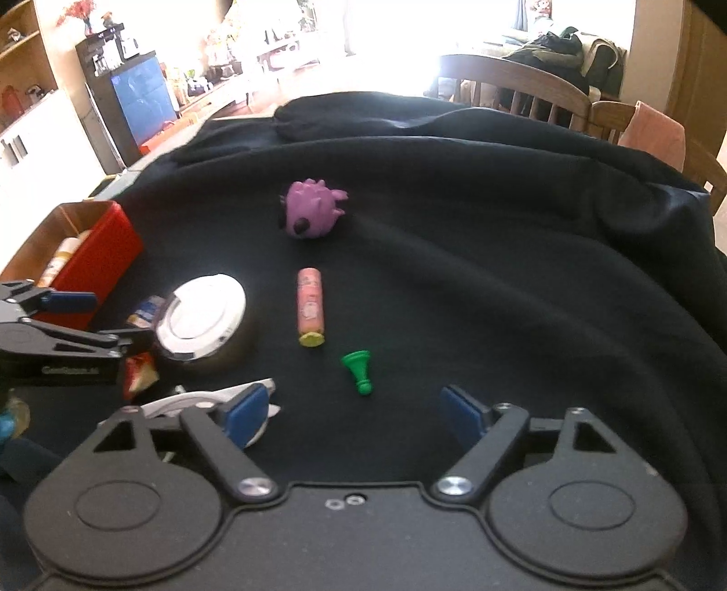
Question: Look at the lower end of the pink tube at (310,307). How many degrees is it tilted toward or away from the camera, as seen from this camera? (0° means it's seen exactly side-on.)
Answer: 35 degrees toward

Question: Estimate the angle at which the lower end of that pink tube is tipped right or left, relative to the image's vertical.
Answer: 3 degrees right

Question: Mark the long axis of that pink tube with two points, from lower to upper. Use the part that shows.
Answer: (312,347) and (308,267)

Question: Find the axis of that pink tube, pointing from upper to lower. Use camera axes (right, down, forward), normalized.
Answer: x=0.13, y=0.80, z=-0.59

